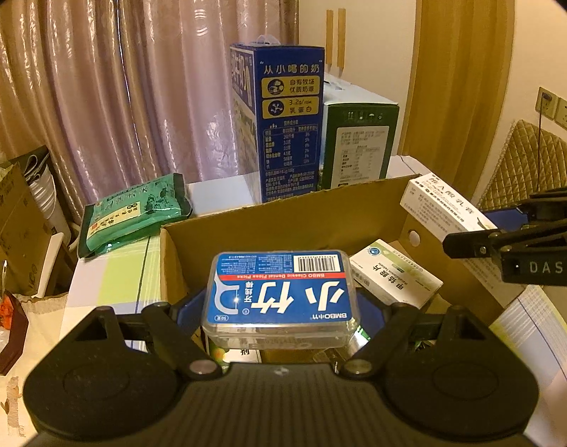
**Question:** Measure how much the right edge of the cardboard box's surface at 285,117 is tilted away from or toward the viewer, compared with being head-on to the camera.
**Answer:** 19 degrees away

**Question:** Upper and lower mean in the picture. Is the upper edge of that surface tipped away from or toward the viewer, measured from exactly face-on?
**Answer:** toward

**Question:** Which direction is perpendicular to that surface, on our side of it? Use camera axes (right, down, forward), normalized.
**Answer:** (0.31, 0.63, -0.71)

